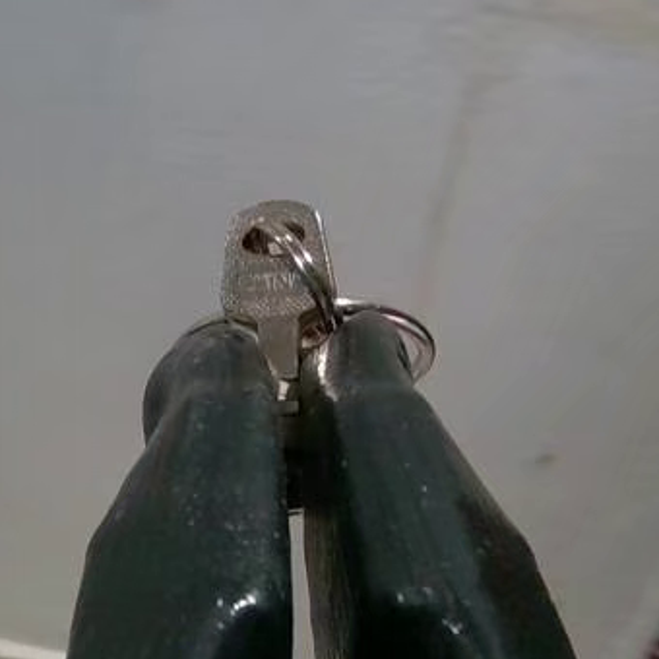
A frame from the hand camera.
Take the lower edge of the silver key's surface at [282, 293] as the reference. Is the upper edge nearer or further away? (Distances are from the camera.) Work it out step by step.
Normal (right, down, forward): [-0.02, -0.45, -0.89]
Result: Further away.
